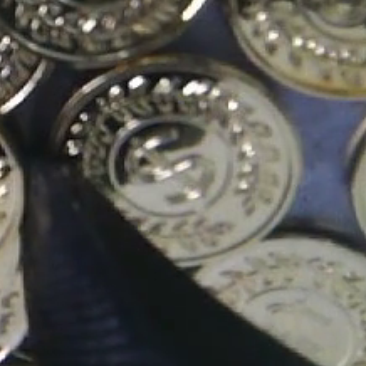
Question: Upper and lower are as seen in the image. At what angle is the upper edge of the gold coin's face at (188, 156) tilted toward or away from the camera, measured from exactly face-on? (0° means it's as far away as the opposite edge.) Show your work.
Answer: Normal (right, down, forward): [0.21, 0.51, -0.83]
Result: 30 degrees toward the camera

